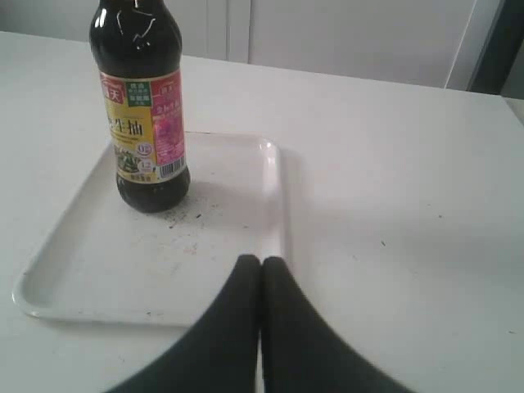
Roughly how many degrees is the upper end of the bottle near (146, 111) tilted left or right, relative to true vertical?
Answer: 0°.
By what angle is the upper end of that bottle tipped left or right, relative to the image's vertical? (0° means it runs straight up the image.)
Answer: 8° left.
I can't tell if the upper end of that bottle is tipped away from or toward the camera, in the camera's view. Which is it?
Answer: Toward.
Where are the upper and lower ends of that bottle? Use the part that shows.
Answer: (130, 0) and (159, 211)
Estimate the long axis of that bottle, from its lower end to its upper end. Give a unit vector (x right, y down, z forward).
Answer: (0.05, -0.79, -0.61)
